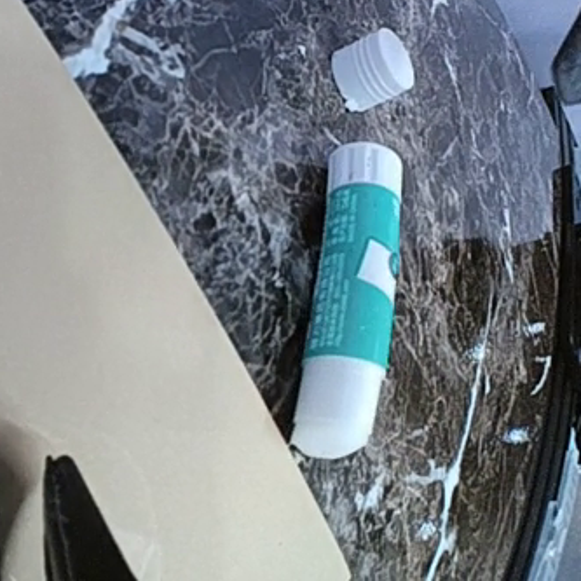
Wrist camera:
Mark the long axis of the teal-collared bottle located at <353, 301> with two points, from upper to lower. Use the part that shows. <361, 143> and <330, 459>
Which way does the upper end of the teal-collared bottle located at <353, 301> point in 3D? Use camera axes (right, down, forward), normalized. (0.12, -0.94, 0.32)
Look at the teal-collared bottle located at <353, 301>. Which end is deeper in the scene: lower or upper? upper
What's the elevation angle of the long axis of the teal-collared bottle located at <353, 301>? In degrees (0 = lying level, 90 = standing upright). 1 degree
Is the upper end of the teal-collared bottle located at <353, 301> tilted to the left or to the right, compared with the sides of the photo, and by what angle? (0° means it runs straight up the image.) 6 degrees right
